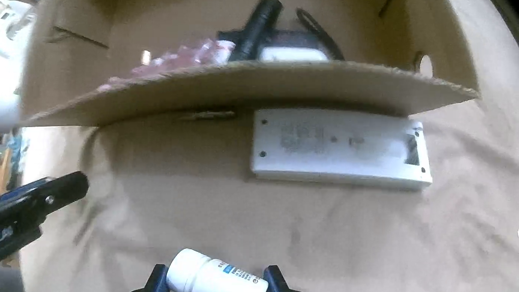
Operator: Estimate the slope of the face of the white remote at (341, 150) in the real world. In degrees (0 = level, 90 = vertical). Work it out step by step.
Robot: Normal (right, down, forward): [-0.12, -0.34, -0.93]
Up: [-0.12, -0.38, -0.92]
Result: 2°
